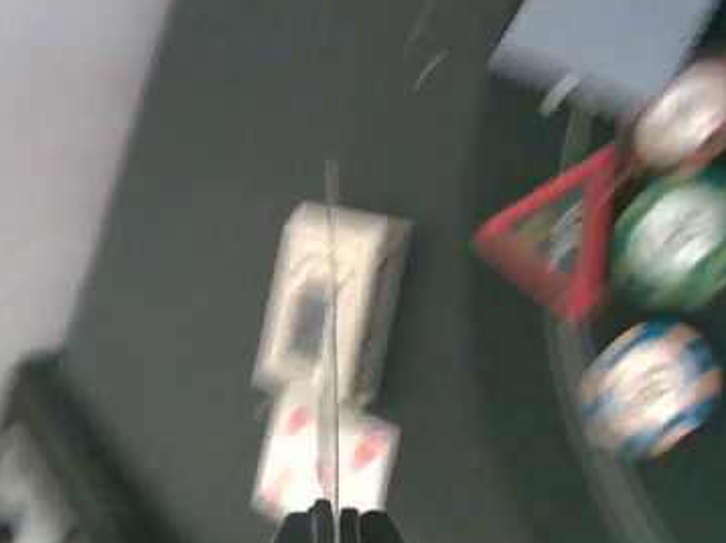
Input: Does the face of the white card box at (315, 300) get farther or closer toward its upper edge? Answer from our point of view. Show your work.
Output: Normal (right, down, forward): [-0.68, -0.13, -0.72]
Result: Farther.
